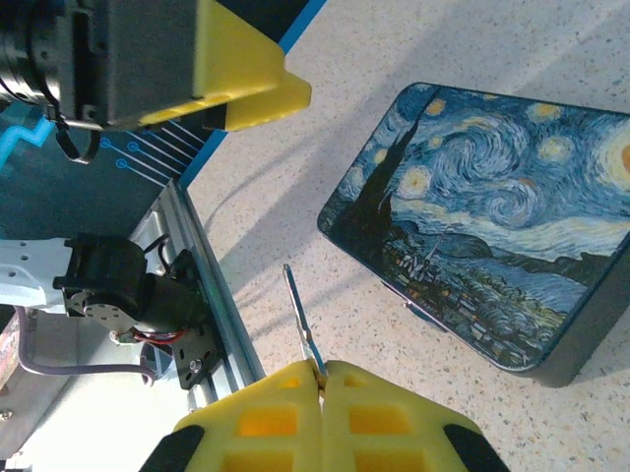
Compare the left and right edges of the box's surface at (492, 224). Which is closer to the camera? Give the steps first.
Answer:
Normal (right, down, forward): (-0.65, -0.38, -0.66)
Result: right
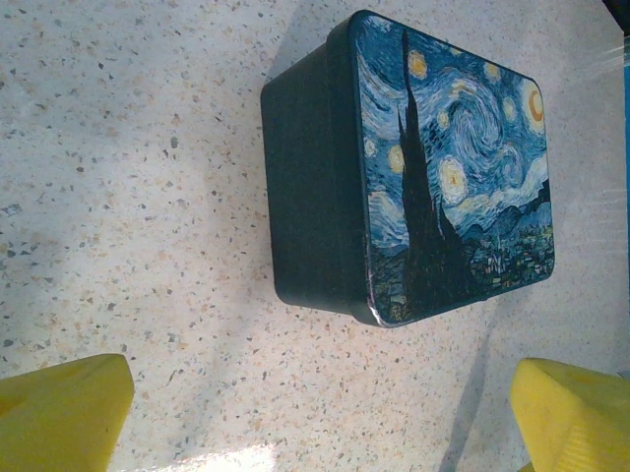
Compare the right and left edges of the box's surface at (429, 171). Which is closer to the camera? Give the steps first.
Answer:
Normal (right, down, forward): (0.60, -0.04, -0.80)
Result: left
